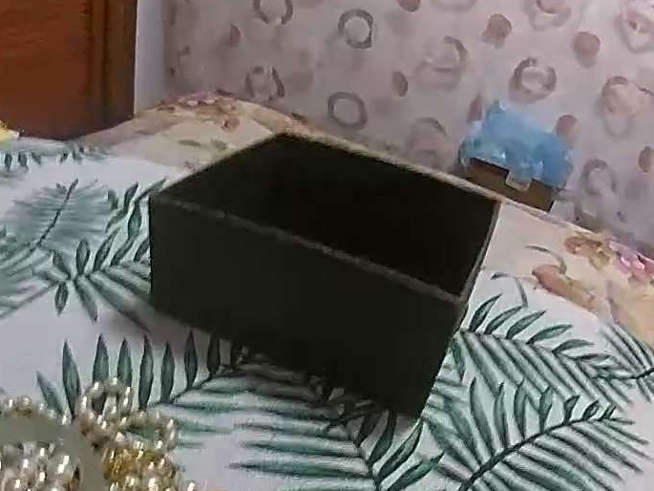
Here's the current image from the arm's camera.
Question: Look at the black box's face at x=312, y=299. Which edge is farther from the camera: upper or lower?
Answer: The lower edge.

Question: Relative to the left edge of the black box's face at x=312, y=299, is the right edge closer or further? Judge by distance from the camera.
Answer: Closer.

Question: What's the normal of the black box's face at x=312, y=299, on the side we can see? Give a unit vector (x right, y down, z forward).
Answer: (-0.39, 0.38, -0.84)

